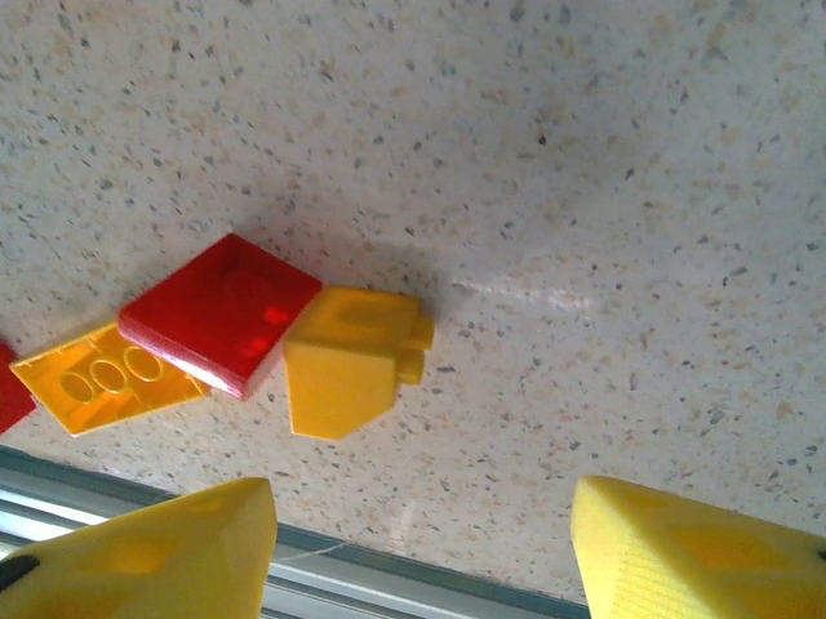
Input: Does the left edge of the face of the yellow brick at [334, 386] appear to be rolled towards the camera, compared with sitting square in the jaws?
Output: No.
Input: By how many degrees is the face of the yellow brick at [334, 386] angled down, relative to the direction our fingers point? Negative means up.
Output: 3
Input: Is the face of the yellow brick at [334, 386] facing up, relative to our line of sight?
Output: No.
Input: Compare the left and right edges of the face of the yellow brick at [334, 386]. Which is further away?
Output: Left.
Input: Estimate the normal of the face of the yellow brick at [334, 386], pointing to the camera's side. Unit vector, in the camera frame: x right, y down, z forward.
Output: (-0.18, 0.47, -0.86)
